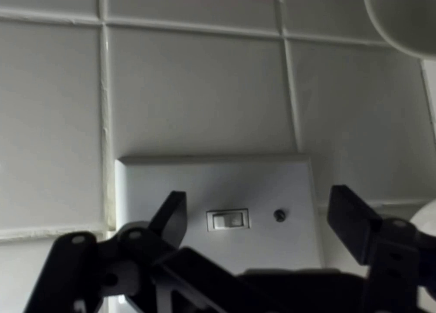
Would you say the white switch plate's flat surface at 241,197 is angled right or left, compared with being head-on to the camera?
Right.
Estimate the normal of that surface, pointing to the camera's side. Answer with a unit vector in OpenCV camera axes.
[0.35, -0.18, -0.92]
